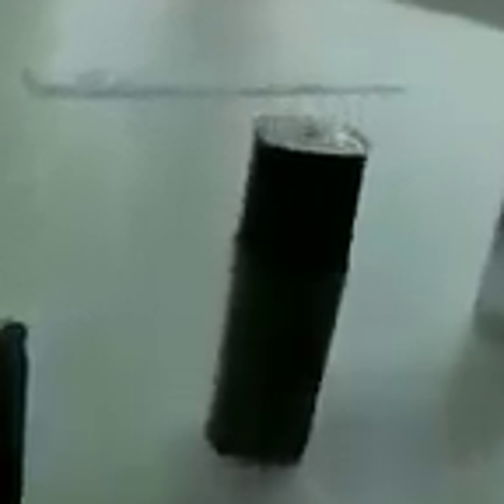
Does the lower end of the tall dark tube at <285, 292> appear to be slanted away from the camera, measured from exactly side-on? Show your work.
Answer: Ends: lower <249, 460>; upper <316, 122>
Axis, upper to lower (right, down, forward): (-0.14, 0.87, 0.46)
Result: Yes.
